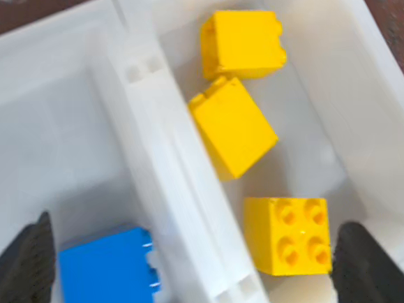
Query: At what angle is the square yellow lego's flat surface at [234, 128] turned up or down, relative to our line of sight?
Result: 7° up
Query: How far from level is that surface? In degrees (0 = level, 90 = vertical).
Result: 1°
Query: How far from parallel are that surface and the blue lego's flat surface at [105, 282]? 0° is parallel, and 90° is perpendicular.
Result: 1°
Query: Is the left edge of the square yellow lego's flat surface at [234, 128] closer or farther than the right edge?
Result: closer
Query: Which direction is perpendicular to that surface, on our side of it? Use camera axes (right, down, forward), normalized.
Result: [0.25, -0.07, -0.96]
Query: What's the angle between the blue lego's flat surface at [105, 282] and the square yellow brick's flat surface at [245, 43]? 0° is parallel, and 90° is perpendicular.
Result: 2°
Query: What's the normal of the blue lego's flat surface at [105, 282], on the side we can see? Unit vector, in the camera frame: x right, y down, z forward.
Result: [0.27, -0.07, -0.96]
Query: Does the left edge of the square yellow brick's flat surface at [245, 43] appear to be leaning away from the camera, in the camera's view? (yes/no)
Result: no
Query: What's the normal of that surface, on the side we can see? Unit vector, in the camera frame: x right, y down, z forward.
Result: [0.30, -0.07, -0.95]
